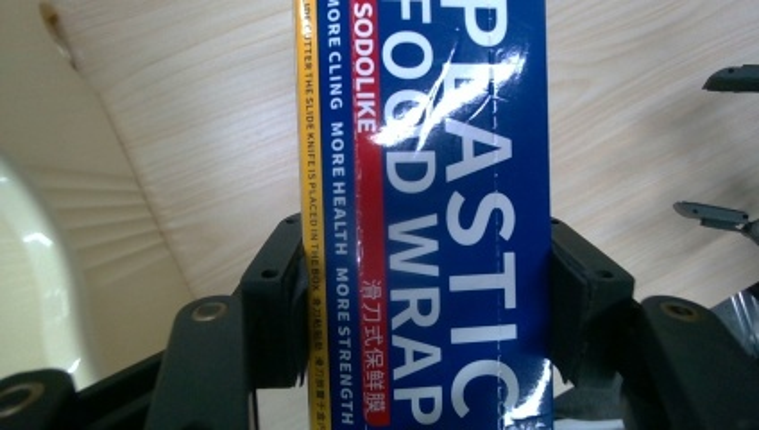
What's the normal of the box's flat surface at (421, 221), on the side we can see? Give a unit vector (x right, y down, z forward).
(0.06, 0.00, -1.00)
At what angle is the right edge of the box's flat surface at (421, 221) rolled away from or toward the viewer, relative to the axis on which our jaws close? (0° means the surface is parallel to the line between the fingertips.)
away from the viewer by 3°
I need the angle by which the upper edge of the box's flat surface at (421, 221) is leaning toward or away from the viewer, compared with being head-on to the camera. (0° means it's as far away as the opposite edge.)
toward the viewer by 1°
